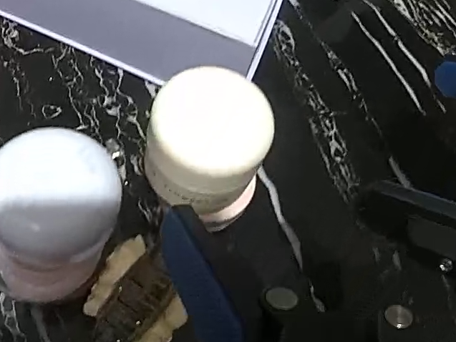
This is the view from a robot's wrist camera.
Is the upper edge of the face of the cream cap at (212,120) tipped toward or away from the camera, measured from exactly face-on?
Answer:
Away.
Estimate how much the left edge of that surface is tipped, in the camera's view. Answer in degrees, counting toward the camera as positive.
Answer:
14
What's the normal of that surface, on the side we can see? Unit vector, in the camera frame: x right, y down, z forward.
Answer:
x=0.25, y=-0.38, z=-0.89
